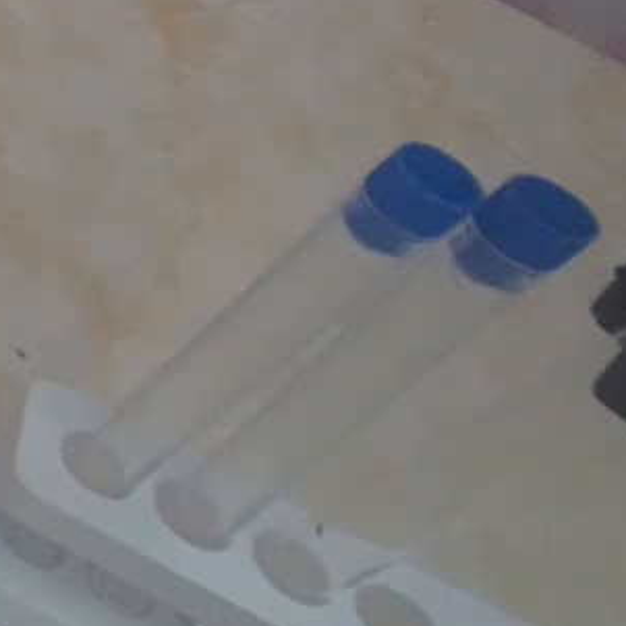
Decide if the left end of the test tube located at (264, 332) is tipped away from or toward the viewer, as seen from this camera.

away

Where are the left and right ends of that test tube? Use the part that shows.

(87, 488) and (457, 162)

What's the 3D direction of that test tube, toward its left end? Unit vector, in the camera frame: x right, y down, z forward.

x=-0.52, y=0.54, z=0.66

